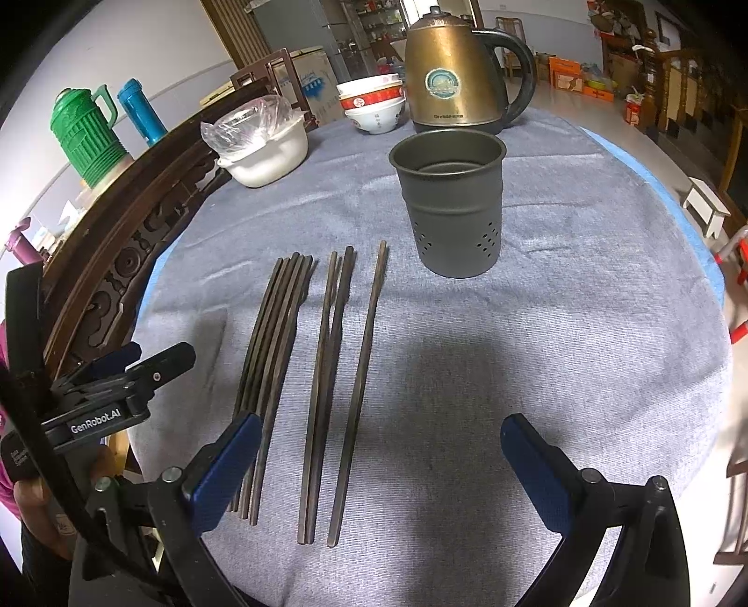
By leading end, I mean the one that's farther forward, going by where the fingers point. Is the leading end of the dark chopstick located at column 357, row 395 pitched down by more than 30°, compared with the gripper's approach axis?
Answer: No.
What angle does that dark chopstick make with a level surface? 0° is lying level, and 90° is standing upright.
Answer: 0°.
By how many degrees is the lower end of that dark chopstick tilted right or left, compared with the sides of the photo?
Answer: Left by 10°.
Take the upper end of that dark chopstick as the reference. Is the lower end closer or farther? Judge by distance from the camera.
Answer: Closer.
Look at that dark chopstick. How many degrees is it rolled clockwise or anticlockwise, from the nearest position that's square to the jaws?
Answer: Clockwise by 11°.
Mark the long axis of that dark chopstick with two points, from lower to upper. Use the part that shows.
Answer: column 332, row 547 and column 385, row 241
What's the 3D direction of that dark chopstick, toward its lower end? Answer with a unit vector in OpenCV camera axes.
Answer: (-0.15, 0.82, -0.56)
